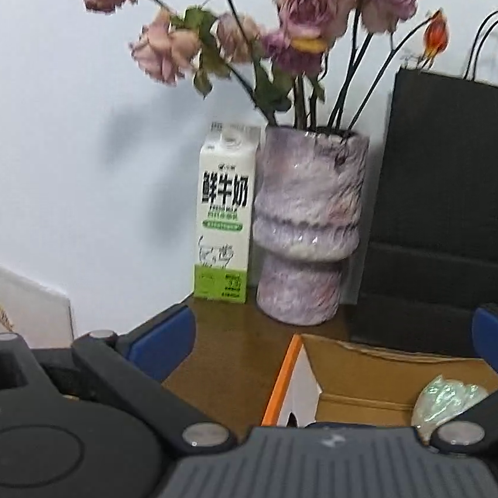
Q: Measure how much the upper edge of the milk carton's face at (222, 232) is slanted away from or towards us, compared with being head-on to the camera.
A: Towards by 17 degrees
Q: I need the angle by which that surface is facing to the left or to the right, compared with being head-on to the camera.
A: Left by 11 degrees
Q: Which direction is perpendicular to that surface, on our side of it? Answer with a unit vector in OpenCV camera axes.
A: [-0.12, 0.33, -0.94]
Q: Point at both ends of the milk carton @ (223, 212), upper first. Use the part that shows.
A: (230, 123) and (219, 301)
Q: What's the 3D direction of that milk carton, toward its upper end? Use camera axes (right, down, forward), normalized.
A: [0.07, -0.94, -0.32]
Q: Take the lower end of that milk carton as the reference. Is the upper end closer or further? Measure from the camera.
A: Closer
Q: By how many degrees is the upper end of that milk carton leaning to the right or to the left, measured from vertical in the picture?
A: Right by 4 degrees
